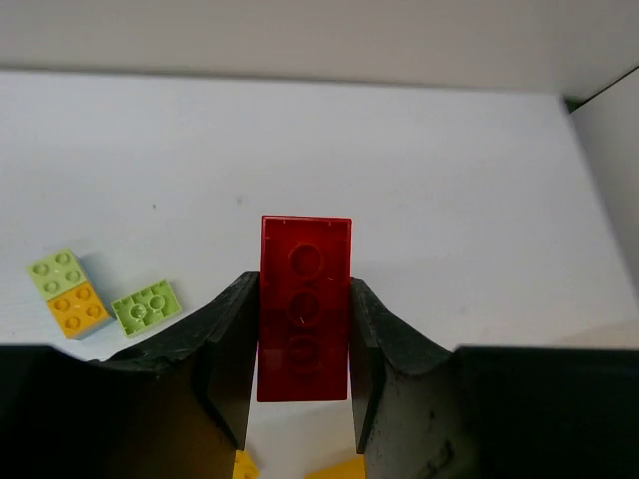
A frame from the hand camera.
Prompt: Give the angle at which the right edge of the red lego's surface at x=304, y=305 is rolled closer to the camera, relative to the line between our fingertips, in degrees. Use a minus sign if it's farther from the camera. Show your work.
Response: Normal (right, down, forward): [0.12, -0.10, -0.99]
Line between the fingertips: [1.00, 0.01, -0.01]
Result: -7

